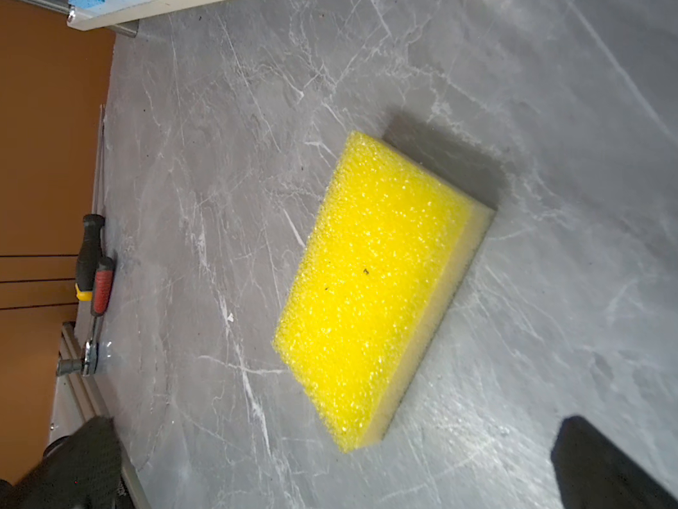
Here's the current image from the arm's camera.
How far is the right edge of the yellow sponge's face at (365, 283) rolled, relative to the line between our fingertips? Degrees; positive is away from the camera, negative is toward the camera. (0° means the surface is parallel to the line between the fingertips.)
-45

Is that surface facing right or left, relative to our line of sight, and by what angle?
left by 41 degrees

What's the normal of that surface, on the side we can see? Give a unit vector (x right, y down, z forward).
[-0.70, 0.00, -0.71]

